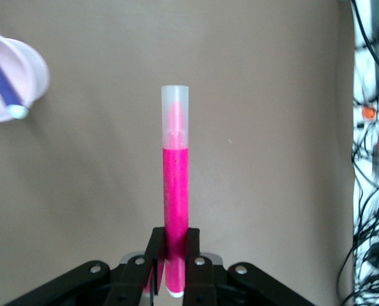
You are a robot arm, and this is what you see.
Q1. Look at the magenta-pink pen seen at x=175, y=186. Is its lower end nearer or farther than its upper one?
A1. farther

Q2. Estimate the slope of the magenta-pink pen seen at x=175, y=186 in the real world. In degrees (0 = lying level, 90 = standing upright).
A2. 10°

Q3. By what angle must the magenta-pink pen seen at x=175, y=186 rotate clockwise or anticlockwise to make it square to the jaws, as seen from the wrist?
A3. turn it 1° anticlockwise

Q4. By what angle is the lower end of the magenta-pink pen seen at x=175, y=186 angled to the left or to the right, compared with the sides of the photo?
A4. 0°

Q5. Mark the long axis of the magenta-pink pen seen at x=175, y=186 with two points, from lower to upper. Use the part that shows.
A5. x=176, y=296 and x=175, y=85

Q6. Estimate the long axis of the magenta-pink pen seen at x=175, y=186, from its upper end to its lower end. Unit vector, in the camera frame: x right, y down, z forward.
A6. (0.00, 0.99, 0.17)

